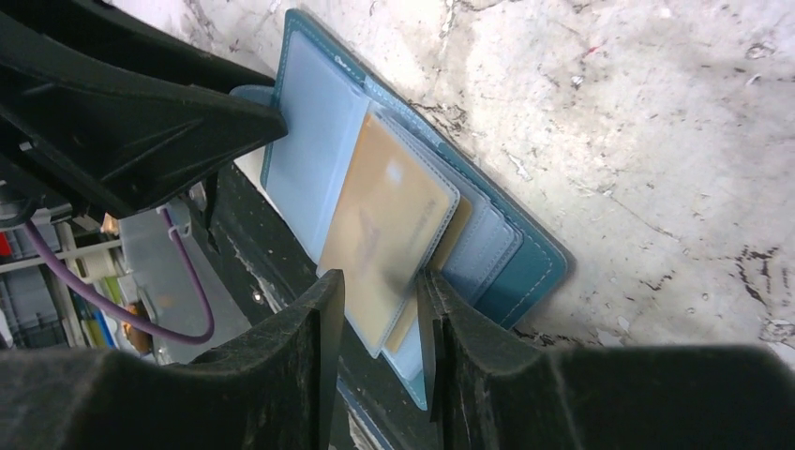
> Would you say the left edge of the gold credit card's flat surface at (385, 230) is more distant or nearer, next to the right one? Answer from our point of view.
more distant
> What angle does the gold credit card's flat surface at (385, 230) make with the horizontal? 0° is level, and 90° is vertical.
4 degrees
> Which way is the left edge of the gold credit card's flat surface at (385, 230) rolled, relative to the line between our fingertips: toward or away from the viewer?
away
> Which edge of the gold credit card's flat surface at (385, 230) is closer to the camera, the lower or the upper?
upper
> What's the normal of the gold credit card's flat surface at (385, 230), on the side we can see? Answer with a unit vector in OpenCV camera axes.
[-0.75, 0.19, -0.63]
